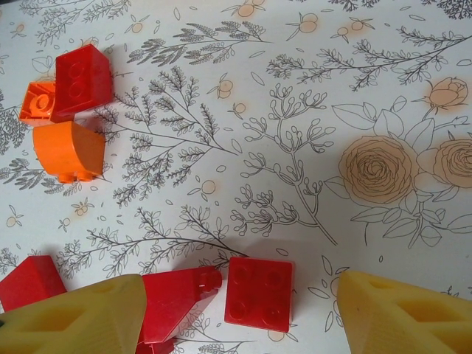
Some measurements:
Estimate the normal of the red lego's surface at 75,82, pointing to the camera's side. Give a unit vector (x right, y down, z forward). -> x=-0.28, y=-0.21, z=-0.94
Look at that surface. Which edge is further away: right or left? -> the left edge
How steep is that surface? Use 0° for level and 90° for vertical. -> 1°
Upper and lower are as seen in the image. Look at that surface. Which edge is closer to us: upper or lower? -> the lower edge
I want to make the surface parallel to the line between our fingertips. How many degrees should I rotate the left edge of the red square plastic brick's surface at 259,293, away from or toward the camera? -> turn it 13° toward the camera
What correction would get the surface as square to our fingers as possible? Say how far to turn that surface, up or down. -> turn it 40° down
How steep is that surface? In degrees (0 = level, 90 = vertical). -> 2°
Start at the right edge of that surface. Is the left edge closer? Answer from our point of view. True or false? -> false
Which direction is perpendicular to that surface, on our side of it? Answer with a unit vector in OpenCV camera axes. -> x=-0.23, y=-0.25, z=-0.94
